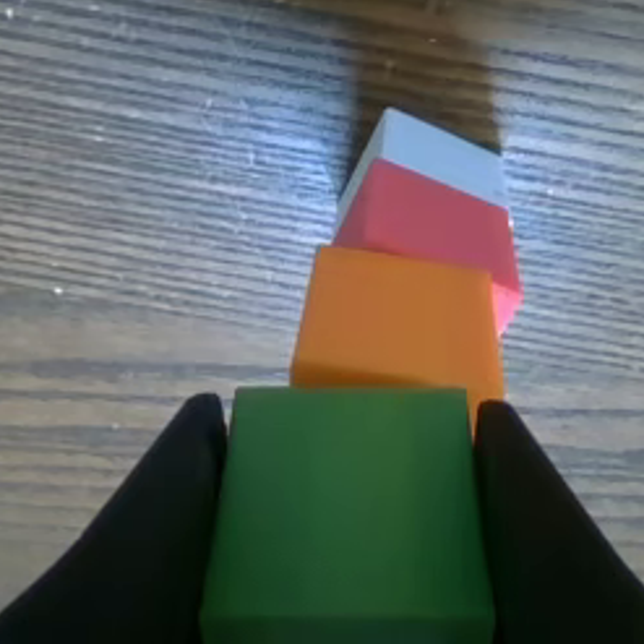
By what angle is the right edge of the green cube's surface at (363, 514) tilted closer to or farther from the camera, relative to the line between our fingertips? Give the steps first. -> Normal (right, down, forward): [-0.07, -0.65, -0.76]
Line between the fingertips: [1.00, 0.03, -0.05]
Result: 3° closer
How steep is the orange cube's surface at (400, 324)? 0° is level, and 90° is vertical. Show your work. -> Normal (right, down, forward): [0.10, -0.65, -0.75]
Up: [-0.09, 0.59, -0.80]
Result: 77°
